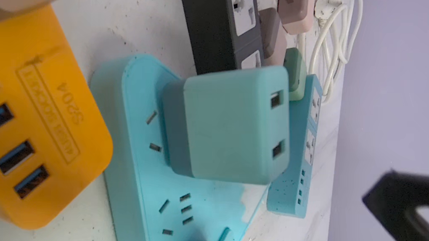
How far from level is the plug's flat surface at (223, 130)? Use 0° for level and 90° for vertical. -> 89°
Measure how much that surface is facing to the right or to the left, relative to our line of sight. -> 26° left
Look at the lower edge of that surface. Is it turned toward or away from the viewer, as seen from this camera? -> Away
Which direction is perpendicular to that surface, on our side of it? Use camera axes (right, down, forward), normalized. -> [-0.46, 0.19, -0.87]
